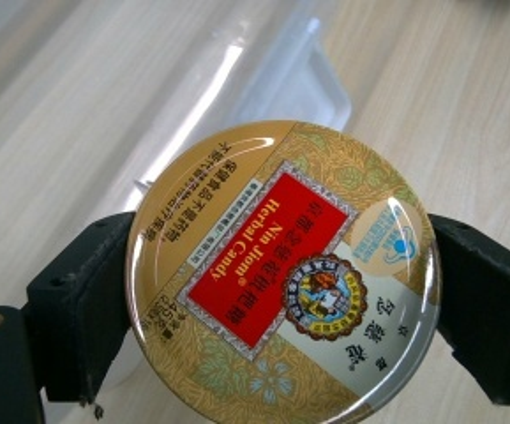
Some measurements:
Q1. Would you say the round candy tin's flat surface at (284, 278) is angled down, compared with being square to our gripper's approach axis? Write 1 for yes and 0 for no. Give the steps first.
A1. Normal (right, down, forward): [0.02, -0.20, -0.98]
Fingers: [-0.03, -0.30, 0.95]
Result: 0

